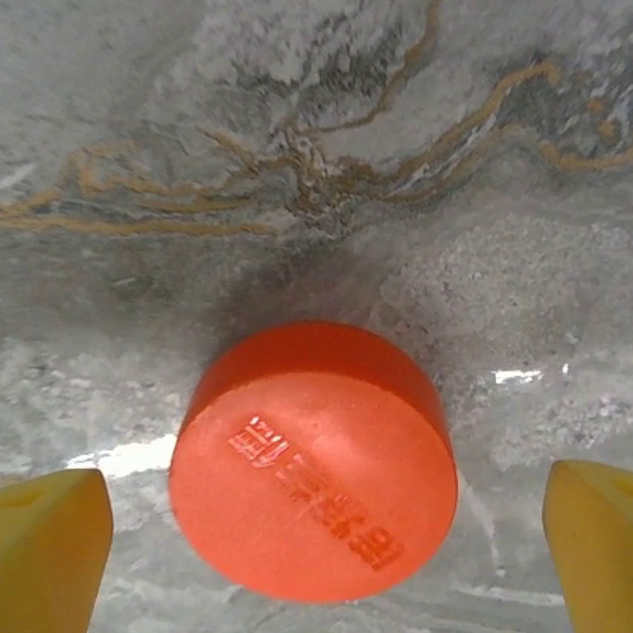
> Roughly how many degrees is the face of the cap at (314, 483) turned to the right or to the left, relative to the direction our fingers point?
left by 1°
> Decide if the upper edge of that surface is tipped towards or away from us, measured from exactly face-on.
towards
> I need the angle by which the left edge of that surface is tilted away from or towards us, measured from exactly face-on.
away by 2°
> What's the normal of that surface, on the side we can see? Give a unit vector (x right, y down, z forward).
[-0.03, 0.42, -0.91]
